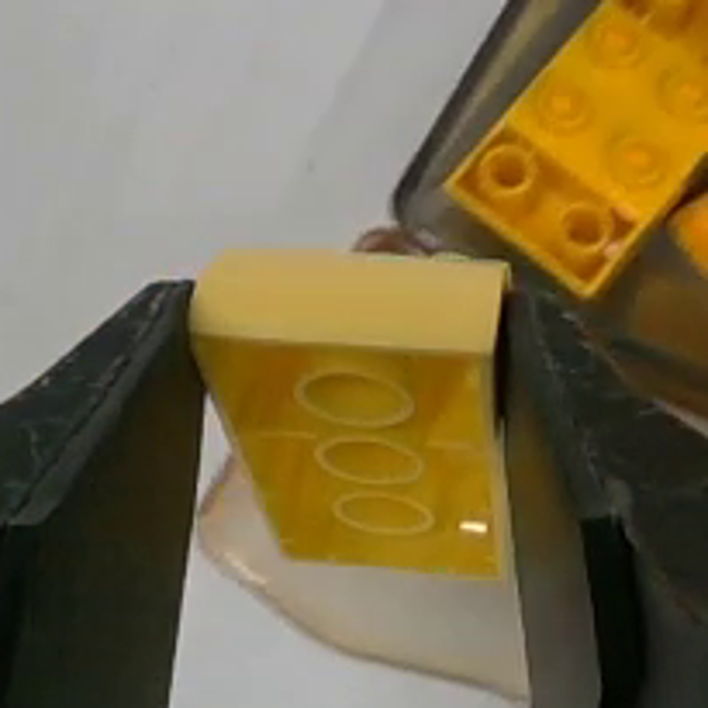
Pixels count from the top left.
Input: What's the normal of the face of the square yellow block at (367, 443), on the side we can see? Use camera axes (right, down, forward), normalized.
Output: [-0.14, 0.86, -0.48]
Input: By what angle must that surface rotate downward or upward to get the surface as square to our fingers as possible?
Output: Turn it 2° upward.
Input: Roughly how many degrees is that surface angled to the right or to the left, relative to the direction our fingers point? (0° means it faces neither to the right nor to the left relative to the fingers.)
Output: 7° to the left.
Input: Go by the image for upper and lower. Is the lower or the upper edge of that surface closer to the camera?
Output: The upper edge.
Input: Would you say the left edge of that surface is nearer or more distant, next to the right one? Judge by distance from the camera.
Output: More distant.
